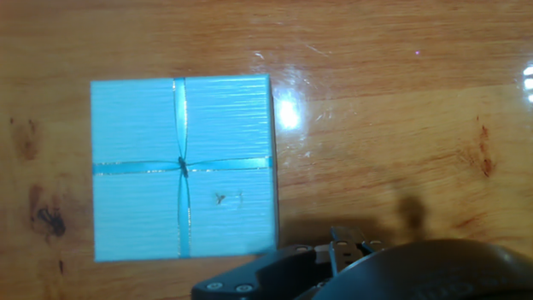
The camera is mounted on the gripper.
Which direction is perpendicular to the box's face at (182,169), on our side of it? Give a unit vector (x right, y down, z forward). [-0.05, -0.02, -1.00]
